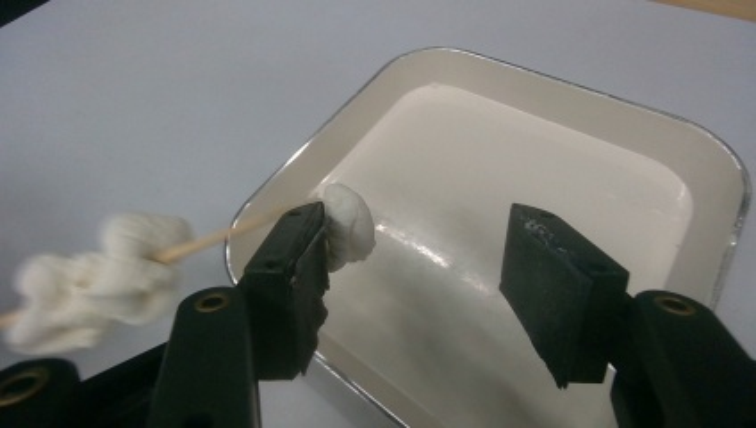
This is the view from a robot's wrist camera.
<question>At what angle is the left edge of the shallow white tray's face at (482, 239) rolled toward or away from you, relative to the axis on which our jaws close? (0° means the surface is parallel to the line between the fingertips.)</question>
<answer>away by 8 deg</answer>
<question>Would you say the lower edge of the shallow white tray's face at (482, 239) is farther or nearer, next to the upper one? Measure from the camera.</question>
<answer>nearer</answer>
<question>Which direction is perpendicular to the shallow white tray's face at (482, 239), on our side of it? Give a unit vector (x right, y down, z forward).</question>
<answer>x=-0.13, y=-0.53, z=-0.84</answer>
